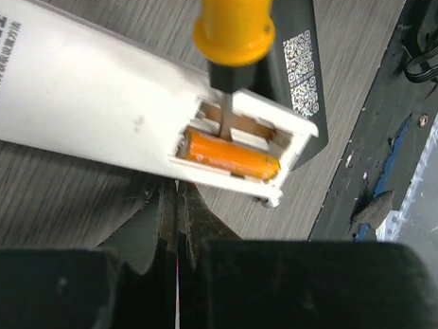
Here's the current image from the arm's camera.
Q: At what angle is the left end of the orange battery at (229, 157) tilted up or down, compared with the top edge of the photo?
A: 17 degrees up
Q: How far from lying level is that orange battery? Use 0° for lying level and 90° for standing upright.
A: 2 degrees
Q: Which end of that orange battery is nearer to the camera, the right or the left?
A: Left
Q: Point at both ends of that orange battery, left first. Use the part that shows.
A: (182, 142) and (278, 172)
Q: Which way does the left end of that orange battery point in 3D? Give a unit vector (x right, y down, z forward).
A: x=-0.71, y=-0.20, z=-0.68
